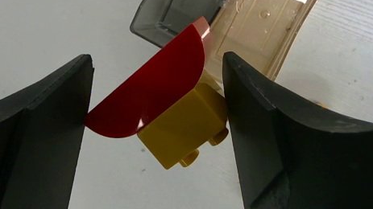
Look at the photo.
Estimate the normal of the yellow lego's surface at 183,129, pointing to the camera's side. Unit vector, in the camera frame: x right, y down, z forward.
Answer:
[-0.08, 0.40, -0.91]
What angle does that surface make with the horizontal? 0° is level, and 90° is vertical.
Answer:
15°
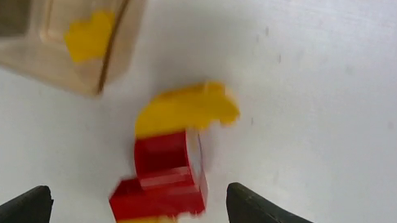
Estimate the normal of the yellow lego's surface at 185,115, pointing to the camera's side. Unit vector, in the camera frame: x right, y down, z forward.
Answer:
[-0.09, 0.23, -0.97]
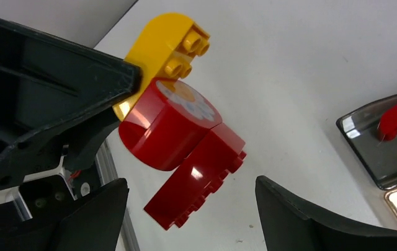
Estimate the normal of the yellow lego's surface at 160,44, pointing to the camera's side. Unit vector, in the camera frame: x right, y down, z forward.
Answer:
[-0.30, 0.04, -0.95]
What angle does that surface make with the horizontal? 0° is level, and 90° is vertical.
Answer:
21°
